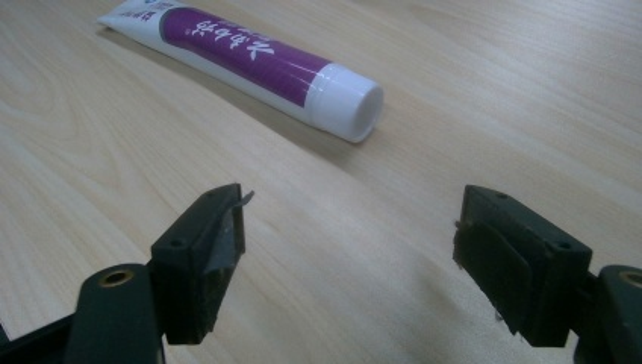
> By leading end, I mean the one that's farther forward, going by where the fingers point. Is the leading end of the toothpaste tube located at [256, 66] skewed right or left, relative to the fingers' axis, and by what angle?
57 degrees left.
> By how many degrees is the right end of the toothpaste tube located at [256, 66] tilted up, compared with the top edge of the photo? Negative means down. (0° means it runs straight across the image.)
-23
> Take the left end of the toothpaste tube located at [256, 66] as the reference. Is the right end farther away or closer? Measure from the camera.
Closer.
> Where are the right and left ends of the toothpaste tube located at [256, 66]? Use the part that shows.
[378, 117] and [102, 2]
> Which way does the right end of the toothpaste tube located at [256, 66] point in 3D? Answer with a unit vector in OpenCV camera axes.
[0.80, 0.44, -0.40]
